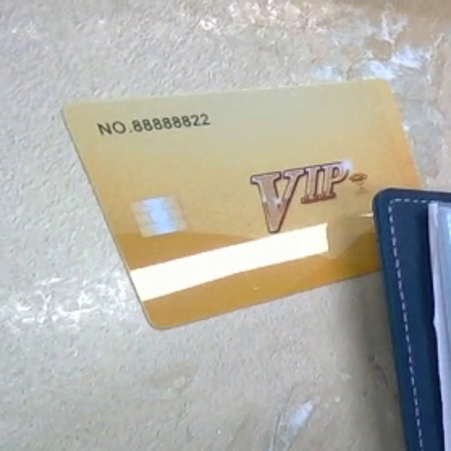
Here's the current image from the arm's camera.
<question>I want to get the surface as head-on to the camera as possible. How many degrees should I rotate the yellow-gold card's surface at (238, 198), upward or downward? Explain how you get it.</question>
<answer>Normal (right, down, forward): x=0.22, y=-0.22, z=-0.95
Result: Turn it downward by 15 deg.</answer>
